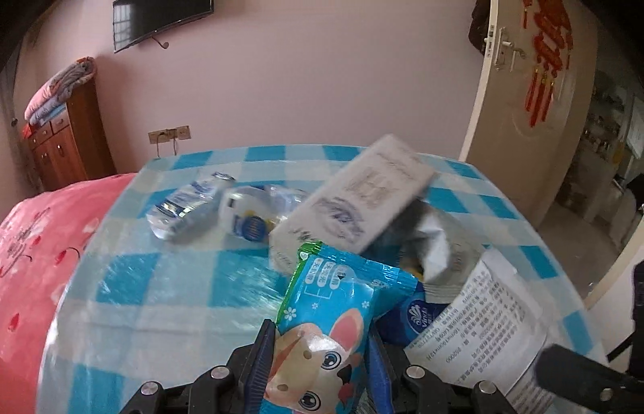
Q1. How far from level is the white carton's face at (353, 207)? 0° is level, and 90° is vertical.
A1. 24 degrees.

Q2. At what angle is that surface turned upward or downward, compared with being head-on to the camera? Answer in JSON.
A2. {"direction": "up", "degrees": 33}

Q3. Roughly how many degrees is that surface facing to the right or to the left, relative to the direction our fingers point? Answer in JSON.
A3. {"direction": "left", "degrees": 7}

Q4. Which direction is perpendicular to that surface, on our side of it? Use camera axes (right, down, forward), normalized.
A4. [-0.07, -0.55, -0.83]

